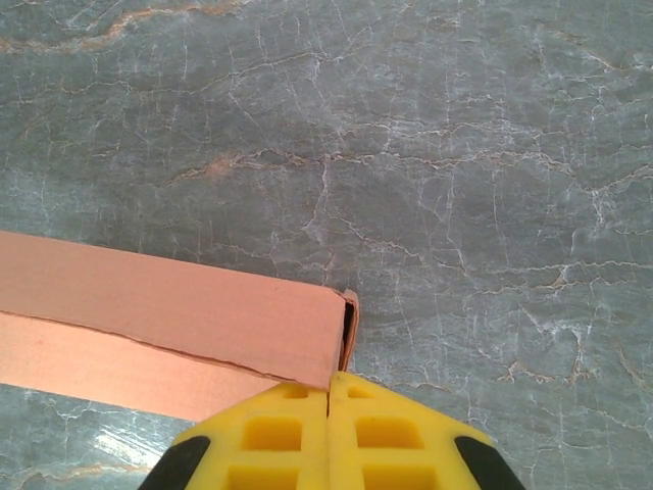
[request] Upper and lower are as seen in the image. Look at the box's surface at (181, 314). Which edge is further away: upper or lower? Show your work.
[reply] Normal (right, down, forward): (0.04, -0.72, -0.70)
Result: the upper edge
